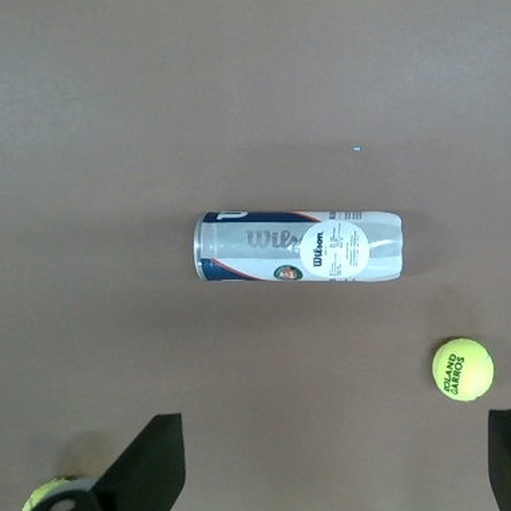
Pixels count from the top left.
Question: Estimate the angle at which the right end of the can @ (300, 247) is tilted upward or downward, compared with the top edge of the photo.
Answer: 0°.

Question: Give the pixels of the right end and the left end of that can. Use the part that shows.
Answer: (402, 247) and (194, 247)

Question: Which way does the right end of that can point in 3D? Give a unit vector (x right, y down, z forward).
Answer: [0.98, 0.00, -0.20]

